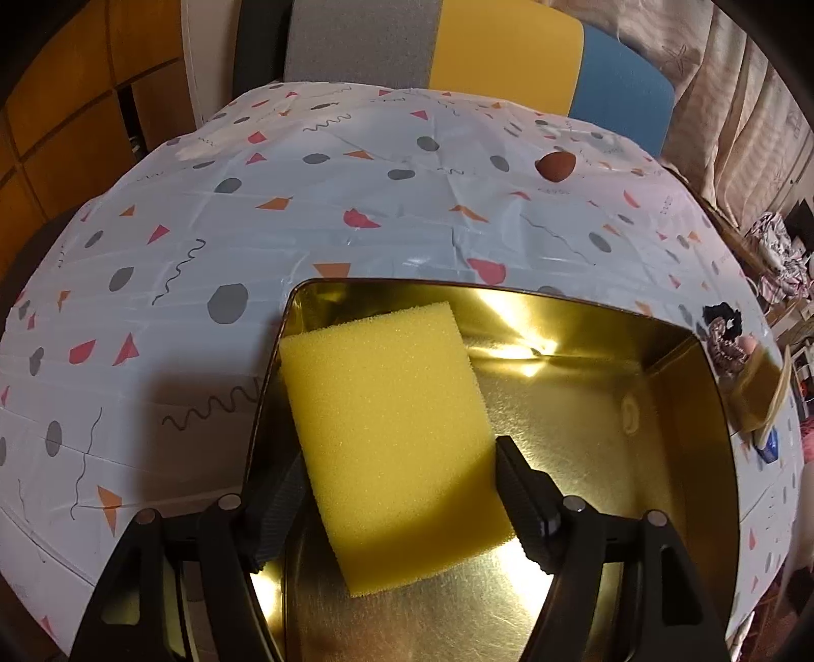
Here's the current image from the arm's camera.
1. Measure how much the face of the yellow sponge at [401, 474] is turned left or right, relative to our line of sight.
9 degrees right
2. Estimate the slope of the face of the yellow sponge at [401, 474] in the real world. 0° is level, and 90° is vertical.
14 degrees
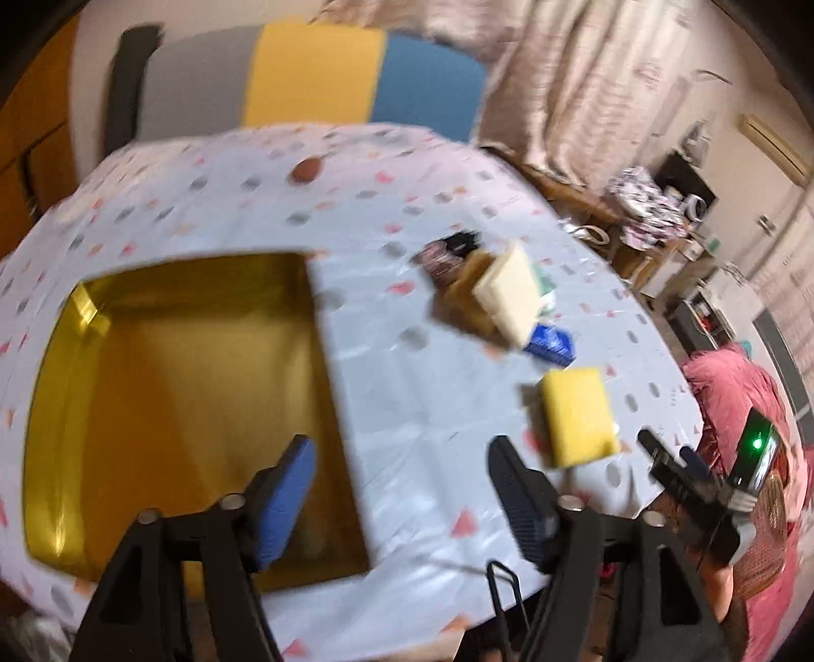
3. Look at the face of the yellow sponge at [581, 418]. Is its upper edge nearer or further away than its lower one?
Further away
